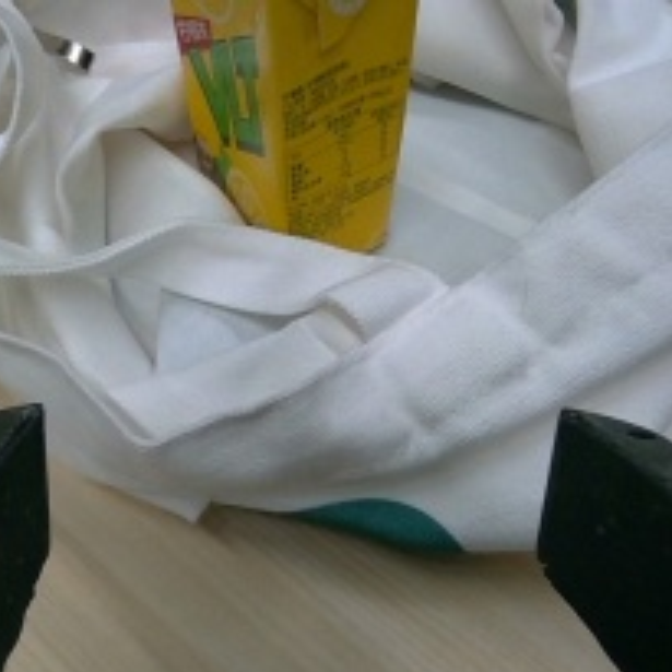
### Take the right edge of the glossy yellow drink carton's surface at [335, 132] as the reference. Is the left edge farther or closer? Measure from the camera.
Closer.

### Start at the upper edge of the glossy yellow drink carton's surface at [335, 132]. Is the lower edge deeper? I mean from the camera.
Yes.

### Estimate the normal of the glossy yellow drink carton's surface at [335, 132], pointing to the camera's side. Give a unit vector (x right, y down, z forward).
(0.56, 0.67, -0.49)

